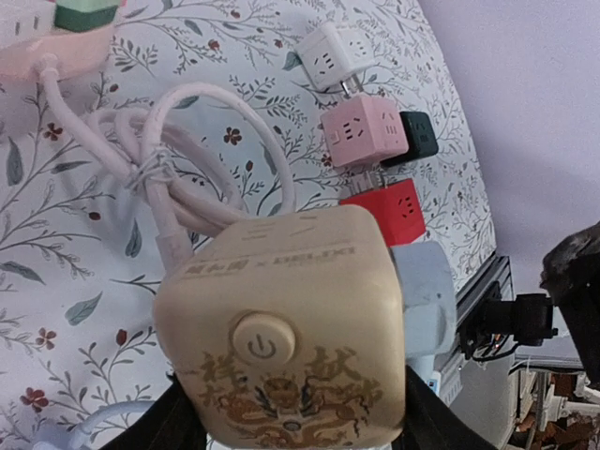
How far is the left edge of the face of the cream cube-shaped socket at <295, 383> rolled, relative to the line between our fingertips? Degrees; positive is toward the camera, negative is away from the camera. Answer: -4
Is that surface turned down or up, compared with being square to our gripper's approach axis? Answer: up
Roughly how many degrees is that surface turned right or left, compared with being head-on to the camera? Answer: 6° left
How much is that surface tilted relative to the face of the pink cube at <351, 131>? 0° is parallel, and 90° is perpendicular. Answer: 44°
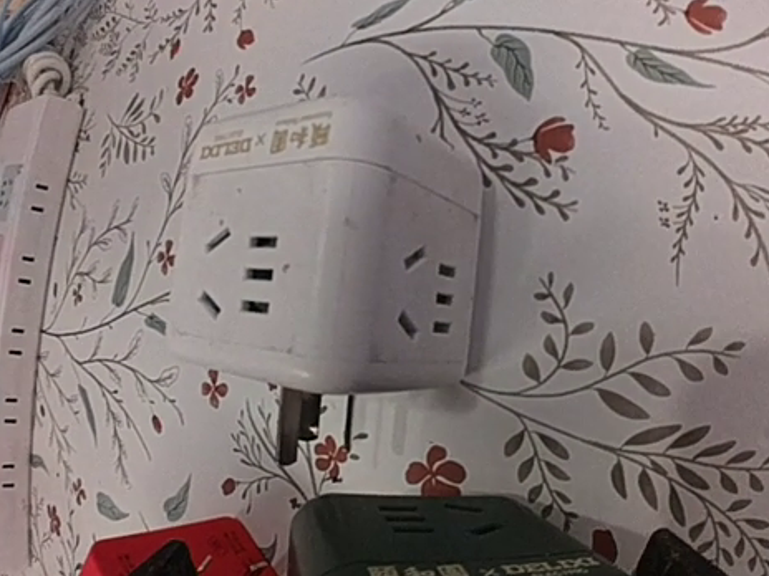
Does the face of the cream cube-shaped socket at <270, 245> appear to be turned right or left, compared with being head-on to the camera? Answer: left
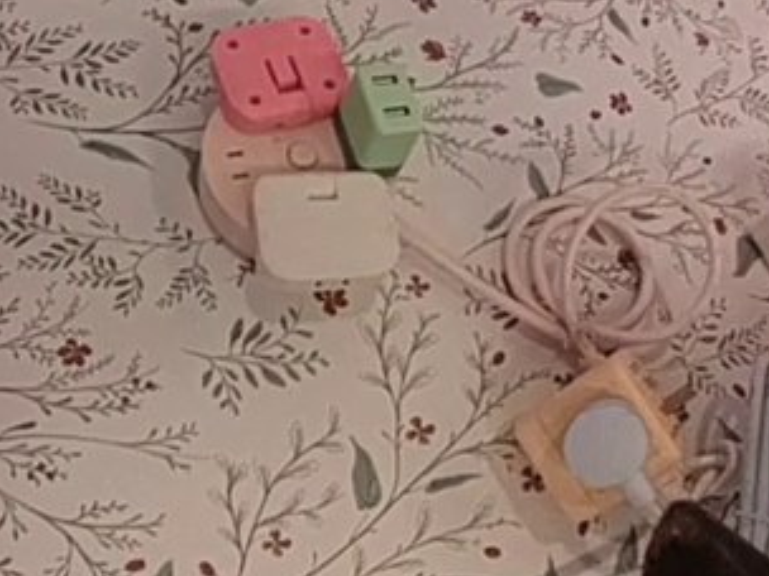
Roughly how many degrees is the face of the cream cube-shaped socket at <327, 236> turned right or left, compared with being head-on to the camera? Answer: 12° right
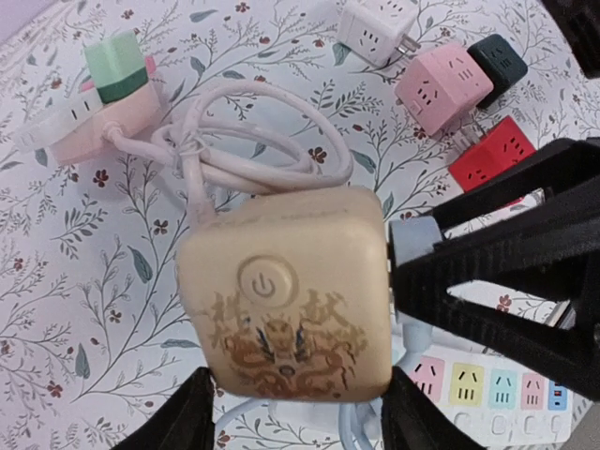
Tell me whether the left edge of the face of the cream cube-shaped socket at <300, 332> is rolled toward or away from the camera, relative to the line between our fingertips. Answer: away from the camera
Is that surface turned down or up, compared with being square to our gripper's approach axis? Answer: up
